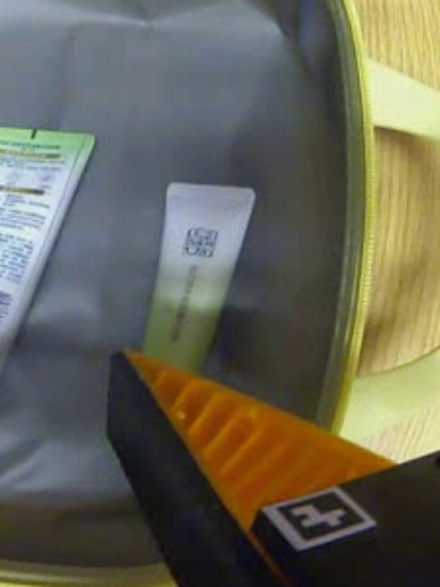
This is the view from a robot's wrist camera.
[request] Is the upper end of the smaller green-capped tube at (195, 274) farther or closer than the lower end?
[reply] farther
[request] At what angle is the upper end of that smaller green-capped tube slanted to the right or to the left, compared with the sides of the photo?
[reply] 15° to the right
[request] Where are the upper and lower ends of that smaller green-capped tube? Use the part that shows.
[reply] (217, 183) and (168, 364)
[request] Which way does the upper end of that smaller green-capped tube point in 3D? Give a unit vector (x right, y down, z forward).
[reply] [0.20, -0.97, 0.14]
